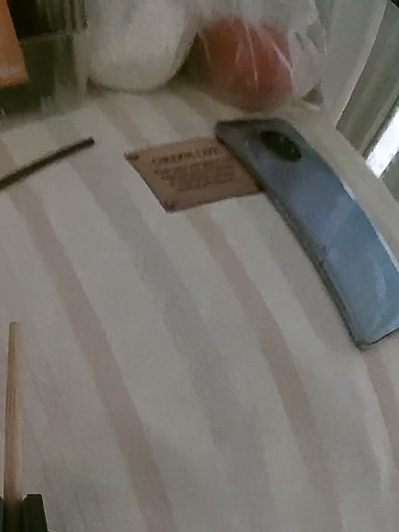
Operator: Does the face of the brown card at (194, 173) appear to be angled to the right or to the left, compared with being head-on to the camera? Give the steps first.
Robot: Normal (right, down, forward): x=0.26, y=-0.52, z=-0.81
Result: right
